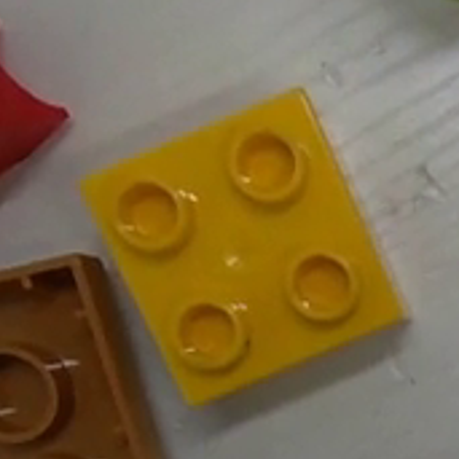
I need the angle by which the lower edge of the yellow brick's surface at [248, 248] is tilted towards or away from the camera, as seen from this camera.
towards the camera by 2°
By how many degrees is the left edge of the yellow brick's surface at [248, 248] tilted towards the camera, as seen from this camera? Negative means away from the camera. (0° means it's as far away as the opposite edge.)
-10
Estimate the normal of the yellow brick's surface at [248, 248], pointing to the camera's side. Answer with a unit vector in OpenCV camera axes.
x=-0.19, y=-0.04, z=-0.98
